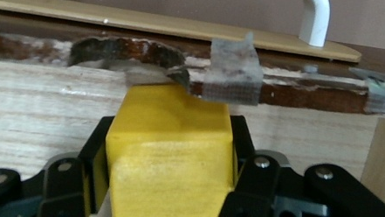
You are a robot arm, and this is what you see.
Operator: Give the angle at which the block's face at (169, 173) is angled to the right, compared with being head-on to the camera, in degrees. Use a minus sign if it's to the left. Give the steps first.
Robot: Normal (right, down, forward): (0.01, 0.41, -0.91)
Result: -3
